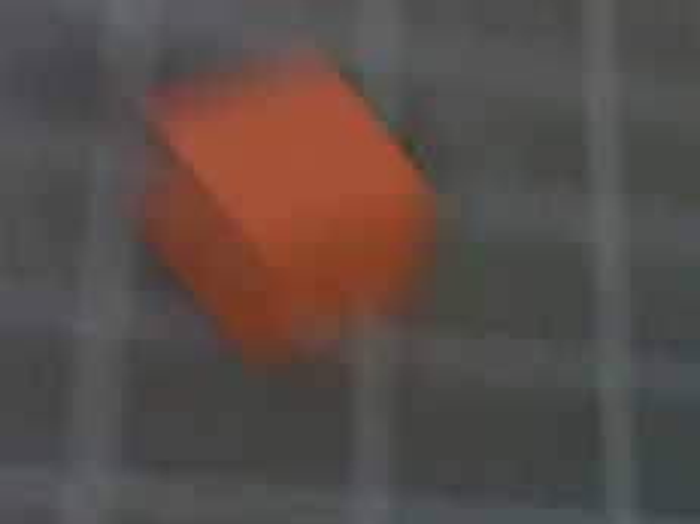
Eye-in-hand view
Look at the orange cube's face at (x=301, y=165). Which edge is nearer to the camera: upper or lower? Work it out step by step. Normal (right, down, forward): (0.14, -0.62, -0.77)
Result: lower
